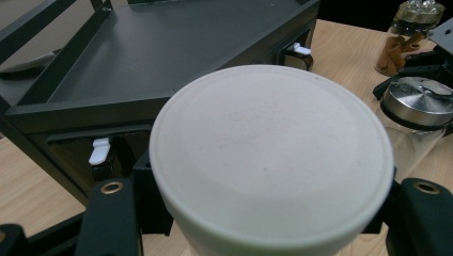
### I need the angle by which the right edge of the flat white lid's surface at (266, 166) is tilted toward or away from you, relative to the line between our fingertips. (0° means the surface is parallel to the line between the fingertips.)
1° toward

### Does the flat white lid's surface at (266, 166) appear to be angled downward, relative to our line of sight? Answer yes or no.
No

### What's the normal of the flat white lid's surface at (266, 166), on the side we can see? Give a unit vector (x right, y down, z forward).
[-0.02, -0.65, -0.76]

